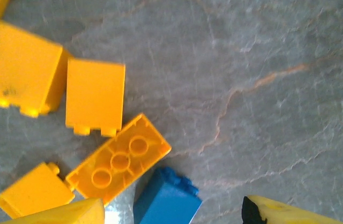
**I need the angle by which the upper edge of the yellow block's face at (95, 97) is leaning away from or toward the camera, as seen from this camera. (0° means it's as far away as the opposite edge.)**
0 degrees

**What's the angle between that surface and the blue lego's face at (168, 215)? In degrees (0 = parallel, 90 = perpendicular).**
3 degrees

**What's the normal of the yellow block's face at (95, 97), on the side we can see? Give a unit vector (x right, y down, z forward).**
x=0.23, y=0.06, z=-0.97

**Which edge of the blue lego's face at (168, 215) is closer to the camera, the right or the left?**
left

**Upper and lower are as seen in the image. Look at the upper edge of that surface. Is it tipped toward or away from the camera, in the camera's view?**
toward

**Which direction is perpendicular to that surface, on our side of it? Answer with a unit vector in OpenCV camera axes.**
x=0.20, y=0.11, z=-0.97

